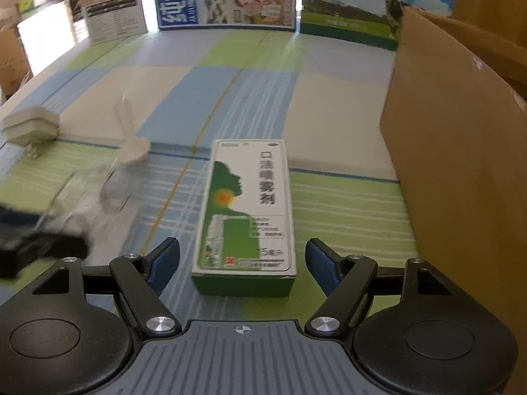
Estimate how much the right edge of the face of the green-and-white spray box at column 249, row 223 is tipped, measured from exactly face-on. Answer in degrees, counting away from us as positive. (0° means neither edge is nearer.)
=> -3
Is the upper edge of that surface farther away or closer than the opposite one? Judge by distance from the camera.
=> Farther away.
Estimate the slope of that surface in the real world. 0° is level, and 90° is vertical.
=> 2°.
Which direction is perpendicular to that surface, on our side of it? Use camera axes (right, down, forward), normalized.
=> [-0.01, -0.60, -0.80]
